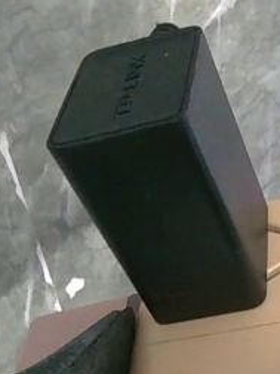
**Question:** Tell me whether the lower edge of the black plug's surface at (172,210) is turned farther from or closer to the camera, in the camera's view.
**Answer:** Farther from the camera

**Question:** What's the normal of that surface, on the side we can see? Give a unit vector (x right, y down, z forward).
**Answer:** [-0.12, 0.59, -0.80]

